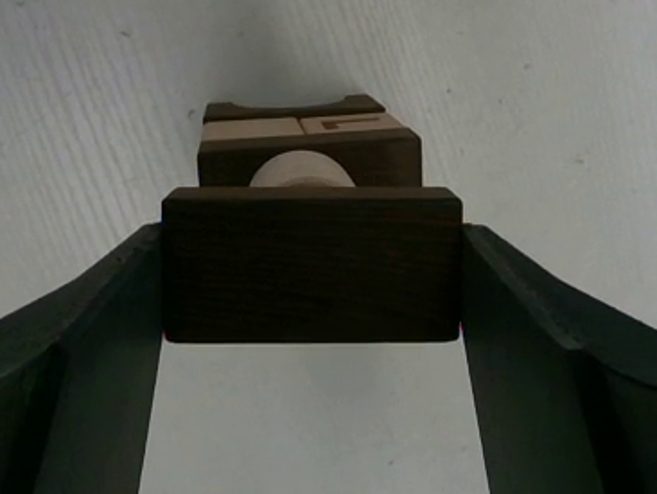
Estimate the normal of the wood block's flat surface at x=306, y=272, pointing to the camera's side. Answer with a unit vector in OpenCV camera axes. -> x=0.03, y=0.26, z=-0.96
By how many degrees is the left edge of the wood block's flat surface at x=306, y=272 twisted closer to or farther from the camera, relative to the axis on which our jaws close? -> 1 degree closer.
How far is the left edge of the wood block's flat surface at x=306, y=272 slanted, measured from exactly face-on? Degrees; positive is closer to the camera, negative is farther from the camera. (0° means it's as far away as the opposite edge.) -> 0
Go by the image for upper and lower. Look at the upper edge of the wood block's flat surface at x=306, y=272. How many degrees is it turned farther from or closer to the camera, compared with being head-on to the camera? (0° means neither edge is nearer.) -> 17 degrees closer.
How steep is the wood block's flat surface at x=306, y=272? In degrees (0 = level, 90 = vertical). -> 7 degrees.
